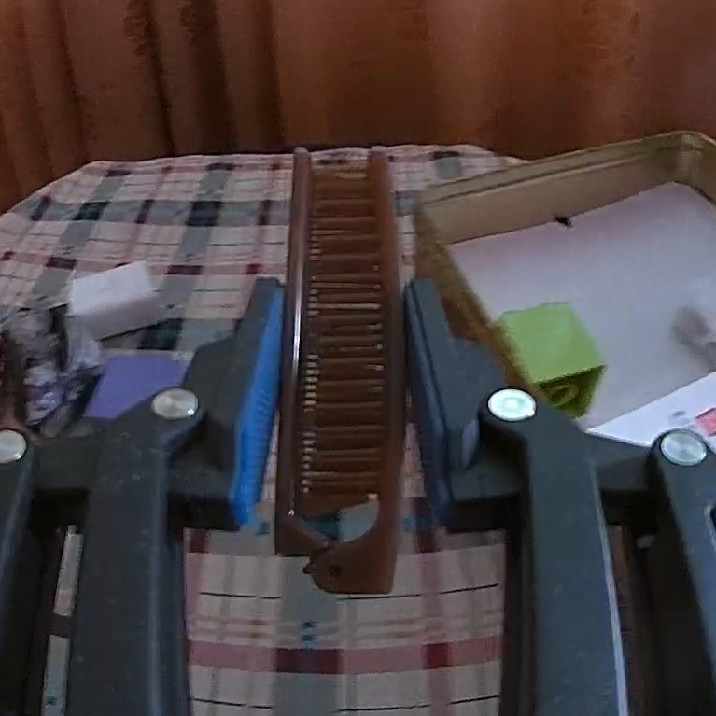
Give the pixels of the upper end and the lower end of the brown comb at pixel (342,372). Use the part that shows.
(347,148) and (336,593)
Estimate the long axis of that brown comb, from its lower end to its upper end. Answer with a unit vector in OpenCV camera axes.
[0.01, -0.95, 0.31]
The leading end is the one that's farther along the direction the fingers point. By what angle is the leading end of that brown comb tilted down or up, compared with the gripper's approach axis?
37° up
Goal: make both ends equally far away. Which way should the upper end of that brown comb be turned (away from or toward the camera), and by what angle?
turn it 19° toward the camera
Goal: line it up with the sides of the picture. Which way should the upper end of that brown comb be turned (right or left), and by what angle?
turn it 1° left
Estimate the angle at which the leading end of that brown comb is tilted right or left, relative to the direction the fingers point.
2° right
